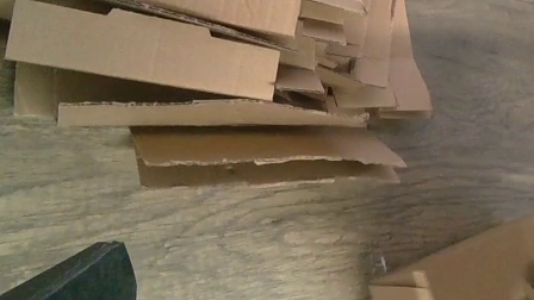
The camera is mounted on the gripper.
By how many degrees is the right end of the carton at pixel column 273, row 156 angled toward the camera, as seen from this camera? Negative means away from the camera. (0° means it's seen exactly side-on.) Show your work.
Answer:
Ends: right column 404, row 154; left column 131, row 158
Axis, left to right (right, down, forward): (0.92, 0.00, 0.38)
Result: -25
